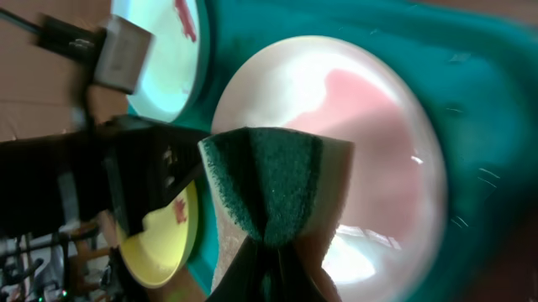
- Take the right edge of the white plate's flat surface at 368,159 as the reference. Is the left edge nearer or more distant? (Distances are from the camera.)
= more distant
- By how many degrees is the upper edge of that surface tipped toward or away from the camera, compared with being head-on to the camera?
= toward by 6 degrees
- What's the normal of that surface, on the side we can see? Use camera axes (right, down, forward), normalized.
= x=-0.67, y=0.07, z=-0.73
